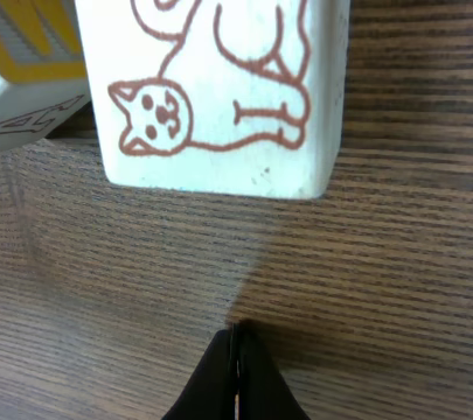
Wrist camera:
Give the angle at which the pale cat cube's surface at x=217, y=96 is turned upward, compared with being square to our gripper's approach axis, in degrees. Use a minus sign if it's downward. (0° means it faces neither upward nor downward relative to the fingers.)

3

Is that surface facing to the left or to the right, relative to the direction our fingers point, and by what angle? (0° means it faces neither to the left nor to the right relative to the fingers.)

17° to the left.

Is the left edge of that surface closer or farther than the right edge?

Farther.

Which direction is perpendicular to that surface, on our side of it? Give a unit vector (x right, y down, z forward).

(-0.30, 0.36, -0.88)

